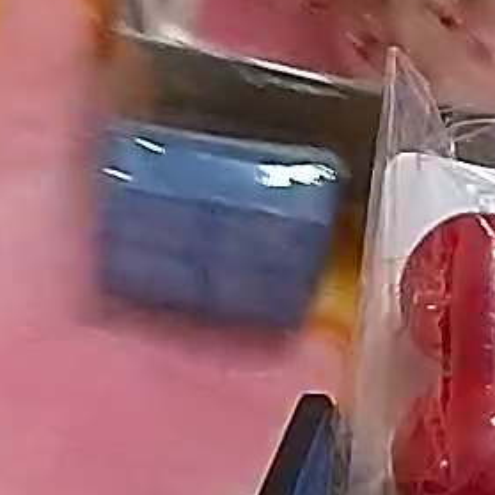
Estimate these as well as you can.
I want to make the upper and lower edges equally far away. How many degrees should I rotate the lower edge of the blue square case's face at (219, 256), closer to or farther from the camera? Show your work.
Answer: Normal (right, down, forward): (-0.10, 0.64, -0.76)
Result: Turn it closer to the camera by 41°.
